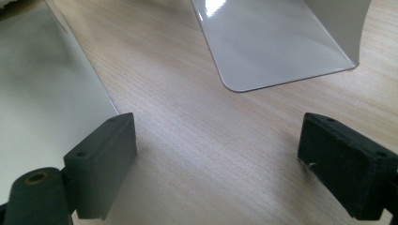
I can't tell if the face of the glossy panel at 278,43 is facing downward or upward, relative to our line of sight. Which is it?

up

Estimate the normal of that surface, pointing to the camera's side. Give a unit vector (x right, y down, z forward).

[0.00, -0.48, -0.88]

